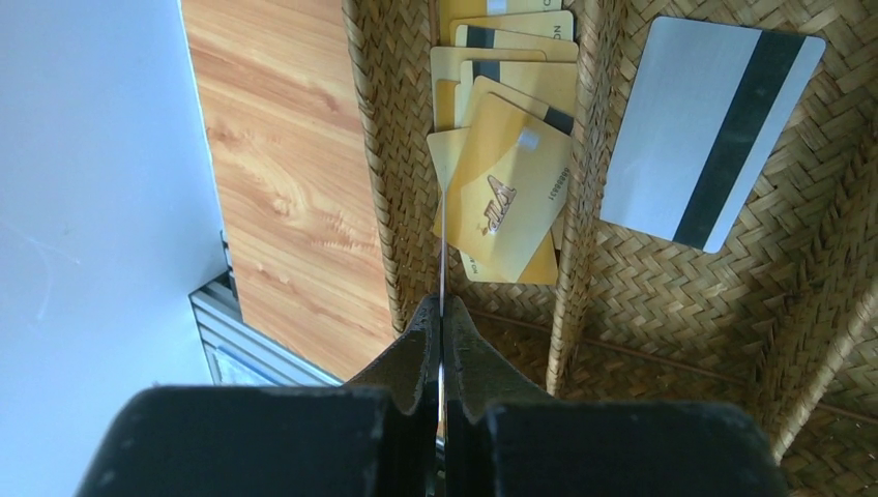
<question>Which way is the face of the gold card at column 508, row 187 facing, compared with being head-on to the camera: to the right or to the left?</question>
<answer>To the left.</answer>
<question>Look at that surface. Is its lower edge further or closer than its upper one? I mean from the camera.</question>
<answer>Further.</answer>
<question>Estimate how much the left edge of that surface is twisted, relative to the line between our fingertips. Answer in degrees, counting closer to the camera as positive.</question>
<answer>-27</answer>
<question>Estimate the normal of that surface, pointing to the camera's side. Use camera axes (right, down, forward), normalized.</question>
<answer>x=-0.47, y=0.47, z=-0.75</answer>
